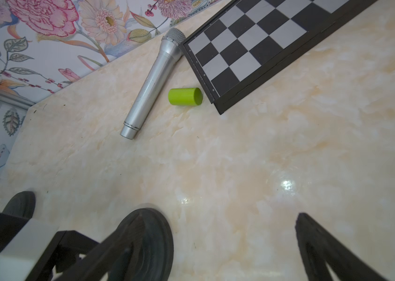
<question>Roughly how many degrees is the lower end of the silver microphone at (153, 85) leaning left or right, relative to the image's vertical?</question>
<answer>Left by 27 degrees</answer>
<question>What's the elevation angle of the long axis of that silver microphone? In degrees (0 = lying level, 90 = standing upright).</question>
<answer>4 degrees</answer>
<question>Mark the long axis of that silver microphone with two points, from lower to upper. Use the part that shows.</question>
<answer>(126, 137) and (181, 31)</answer>
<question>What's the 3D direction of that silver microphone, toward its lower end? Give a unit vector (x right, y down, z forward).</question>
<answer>[-0.45, 0.89, 0.00]</answer>
